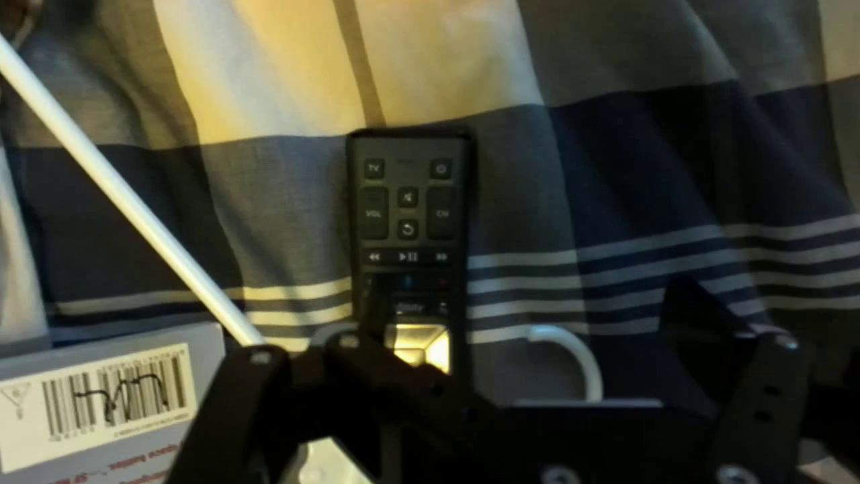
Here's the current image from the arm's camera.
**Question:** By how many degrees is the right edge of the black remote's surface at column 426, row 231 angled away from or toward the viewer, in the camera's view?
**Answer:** 0 deg

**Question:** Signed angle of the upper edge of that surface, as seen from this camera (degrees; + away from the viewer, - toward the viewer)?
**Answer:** 1

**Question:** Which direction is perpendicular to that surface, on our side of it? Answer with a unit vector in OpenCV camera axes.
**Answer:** [0.01, 0.00, -1.00]

